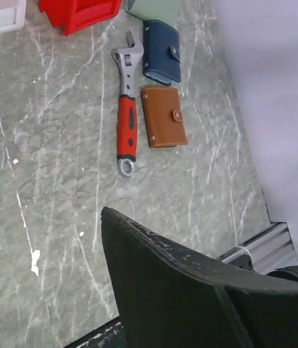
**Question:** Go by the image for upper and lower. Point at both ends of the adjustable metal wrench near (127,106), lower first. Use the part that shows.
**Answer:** (126,176) and (127,30)

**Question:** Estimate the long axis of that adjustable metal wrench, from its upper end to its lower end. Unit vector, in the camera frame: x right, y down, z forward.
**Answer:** x=0.00, y=0.98, z=-0.22

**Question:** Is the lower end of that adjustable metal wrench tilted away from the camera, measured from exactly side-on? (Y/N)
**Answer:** N

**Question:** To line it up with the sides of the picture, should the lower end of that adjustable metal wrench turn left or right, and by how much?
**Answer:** 0°

